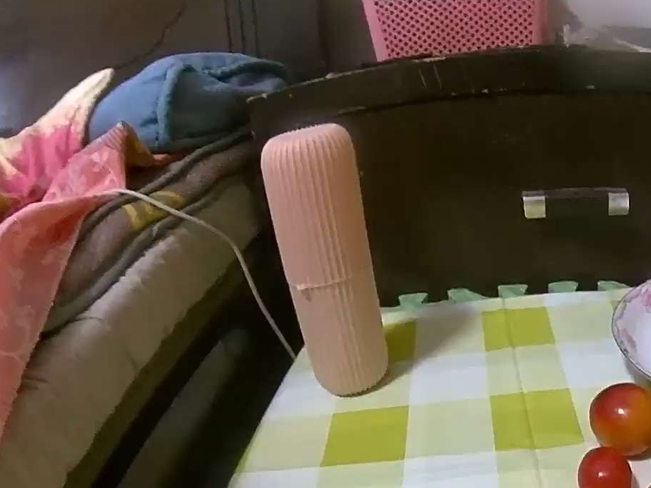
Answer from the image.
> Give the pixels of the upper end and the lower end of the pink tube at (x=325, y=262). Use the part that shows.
(x=299, y=129) and (x=358, y=395)
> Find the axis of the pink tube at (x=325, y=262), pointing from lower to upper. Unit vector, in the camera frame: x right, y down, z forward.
x=-0.22, y=-0.92, z=-0.32
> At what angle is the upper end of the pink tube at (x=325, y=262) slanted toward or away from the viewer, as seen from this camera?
22° toward
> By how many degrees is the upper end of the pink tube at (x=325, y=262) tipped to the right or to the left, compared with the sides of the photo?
12° left
